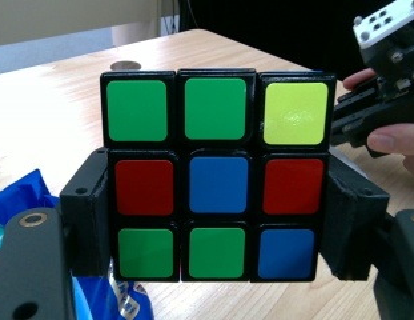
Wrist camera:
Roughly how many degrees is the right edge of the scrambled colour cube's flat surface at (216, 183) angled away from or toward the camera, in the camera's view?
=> Away by 5 degrees
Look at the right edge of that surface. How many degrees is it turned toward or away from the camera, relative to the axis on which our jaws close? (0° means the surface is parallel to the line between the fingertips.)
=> Toward by 3 degrees
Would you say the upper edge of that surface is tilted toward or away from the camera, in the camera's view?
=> Toward
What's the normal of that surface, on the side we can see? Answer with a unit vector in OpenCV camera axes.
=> x=0.05, y=0.13, z=-0.99
